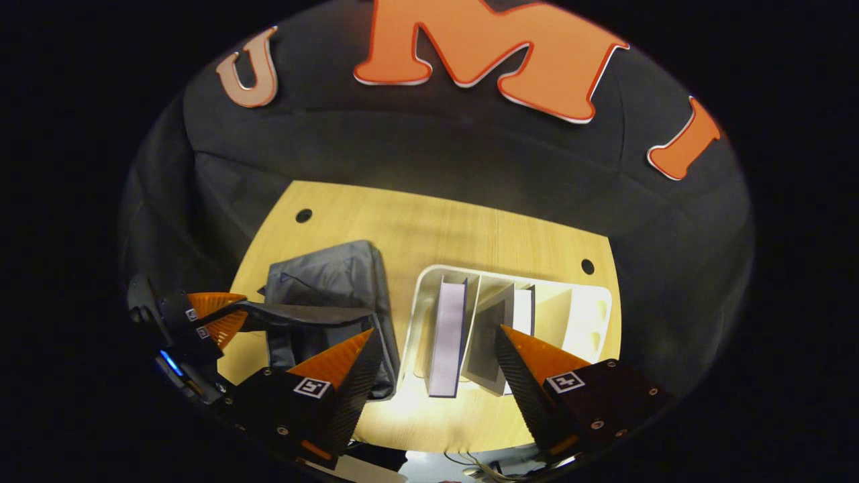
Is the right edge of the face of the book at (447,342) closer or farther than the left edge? farther
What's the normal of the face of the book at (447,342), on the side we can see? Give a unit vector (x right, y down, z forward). x=0.08, y=-0.50, z=-0.86
